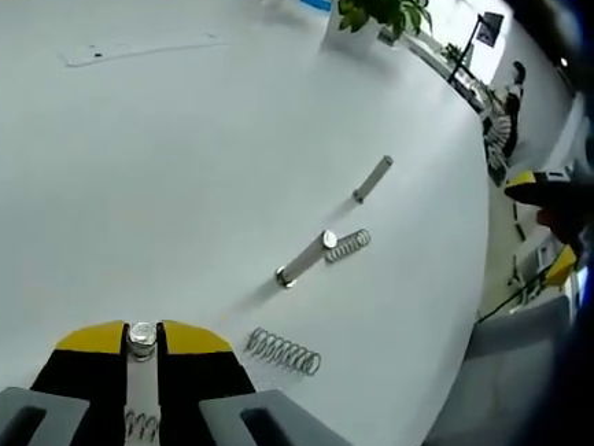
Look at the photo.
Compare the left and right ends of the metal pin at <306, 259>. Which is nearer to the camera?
right

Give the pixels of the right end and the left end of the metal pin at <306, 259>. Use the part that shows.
<334, 233> and <277, 283>

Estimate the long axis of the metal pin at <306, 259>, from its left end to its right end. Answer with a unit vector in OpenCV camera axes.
[0.48, -0.53, -0.70]

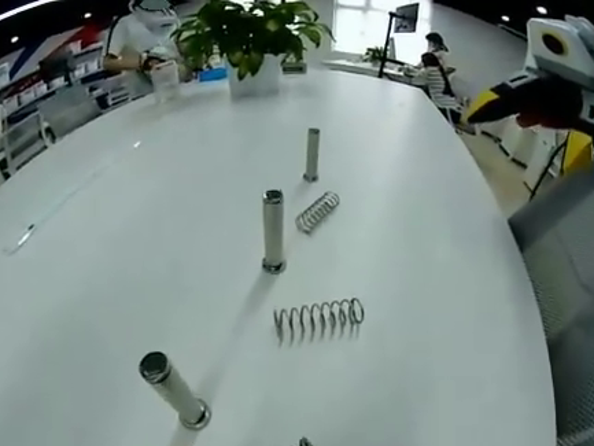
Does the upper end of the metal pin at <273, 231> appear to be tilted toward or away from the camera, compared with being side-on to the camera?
toward

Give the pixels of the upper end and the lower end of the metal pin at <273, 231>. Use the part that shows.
<273, 189> and <274, 272>

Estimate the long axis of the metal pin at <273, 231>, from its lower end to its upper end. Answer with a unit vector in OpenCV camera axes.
[0.05, -0.81, -0.59]

